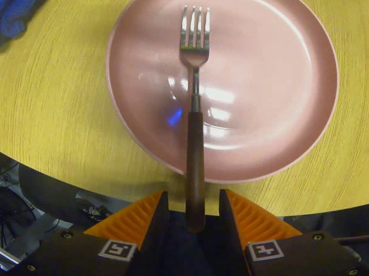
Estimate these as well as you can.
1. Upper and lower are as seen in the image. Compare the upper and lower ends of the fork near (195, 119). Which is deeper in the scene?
The upper end
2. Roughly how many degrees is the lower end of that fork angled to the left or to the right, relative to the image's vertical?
1° to the right
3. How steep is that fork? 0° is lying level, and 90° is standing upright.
20°
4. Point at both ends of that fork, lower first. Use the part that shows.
(196, 232) and (194, 5)
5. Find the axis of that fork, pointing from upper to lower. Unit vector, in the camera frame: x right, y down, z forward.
(-0.01, 0.98, -0.18)
